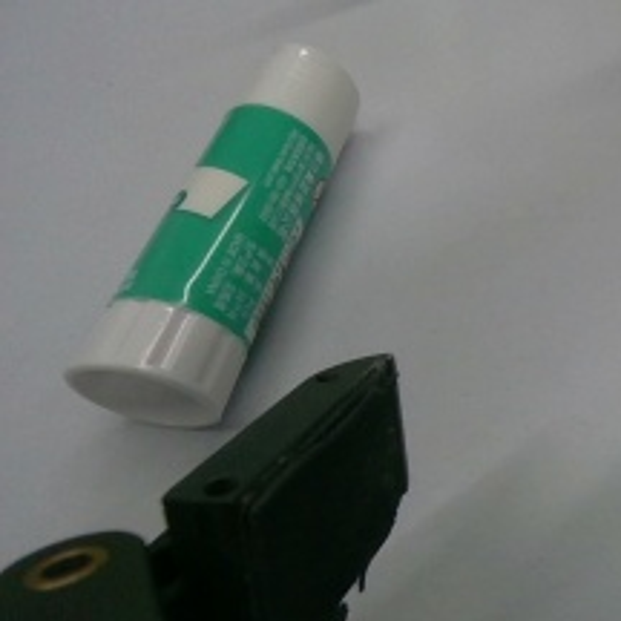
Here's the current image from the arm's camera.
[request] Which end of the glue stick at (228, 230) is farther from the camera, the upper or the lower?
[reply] The upper end
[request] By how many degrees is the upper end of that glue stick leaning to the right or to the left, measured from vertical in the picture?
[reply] To the right by 29 deg
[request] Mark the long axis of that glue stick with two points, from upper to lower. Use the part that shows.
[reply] (325, 56) and (126, 416)
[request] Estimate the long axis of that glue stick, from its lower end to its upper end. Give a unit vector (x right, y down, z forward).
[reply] (0.32, -0.81, 0.49)
